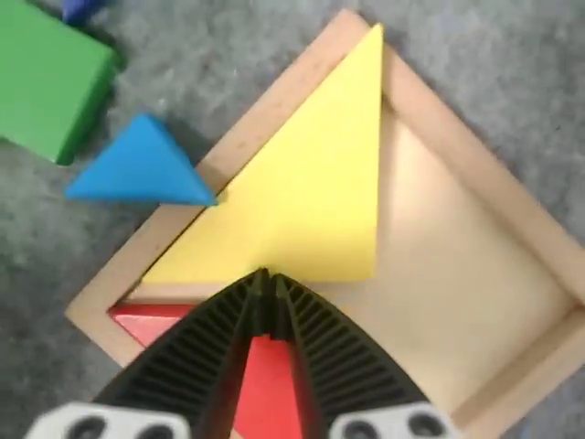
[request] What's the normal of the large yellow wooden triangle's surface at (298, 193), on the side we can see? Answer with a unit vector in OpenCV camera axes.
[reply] (-0.05, 0.17, -0.98)
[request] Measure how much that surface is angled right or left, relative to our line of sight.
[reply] 2° left
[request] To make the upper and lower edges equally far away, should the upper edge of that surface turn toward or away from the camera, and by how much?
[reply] turn it 6° away from the camera
